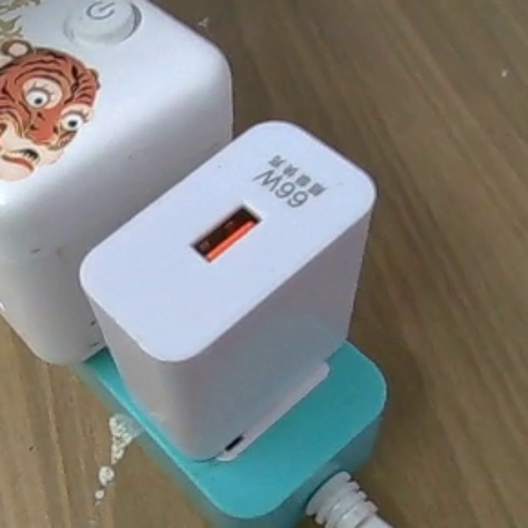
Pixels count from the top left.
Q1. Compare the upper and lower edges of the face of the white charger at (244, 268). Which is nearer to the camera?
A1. lower

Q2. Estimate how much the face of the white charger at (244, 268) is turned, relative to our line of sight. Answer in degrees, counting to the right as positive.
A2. -2

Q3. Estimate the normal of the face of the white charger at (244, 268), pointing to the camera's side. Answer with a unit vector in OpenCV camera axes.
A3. (-0.01, -0.54, -0.84)

